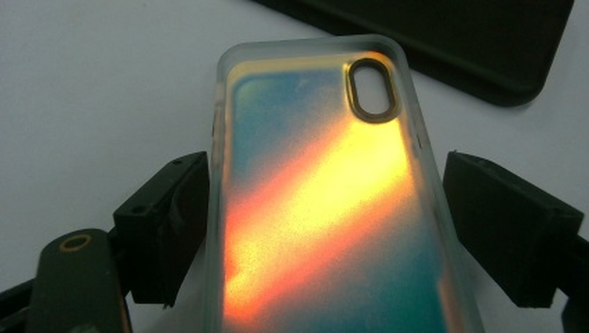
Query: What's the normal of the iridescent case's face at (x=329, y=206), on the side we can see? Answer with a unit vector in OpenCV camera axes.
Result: [-0.06, -0.36, -0.93]
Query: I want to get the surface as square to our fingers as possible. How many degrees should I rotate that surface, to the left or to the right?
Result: turn it to the right by 5 degrees
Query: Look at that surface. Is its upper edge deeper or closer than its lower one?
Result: deeper
